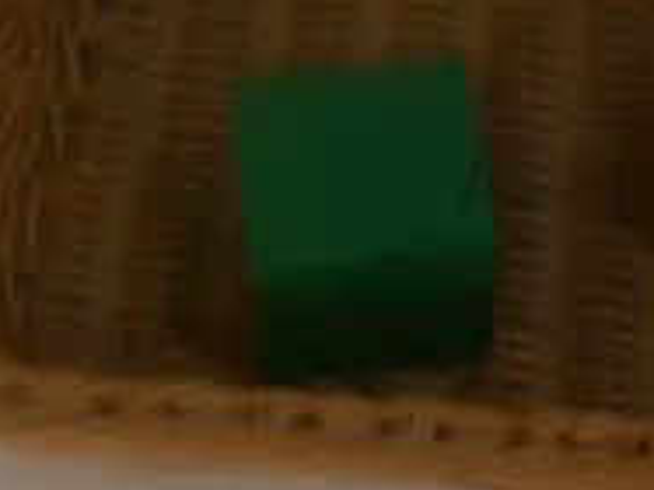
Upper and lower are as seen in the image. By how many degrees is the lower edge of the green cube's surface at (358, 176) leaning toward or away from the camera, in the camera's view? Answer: toward the camera by 34 degrees
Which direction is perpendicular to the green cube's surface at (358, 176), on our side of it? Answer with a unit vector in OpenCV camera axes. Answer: x=-0.05, y=-0.53, z=-0.85
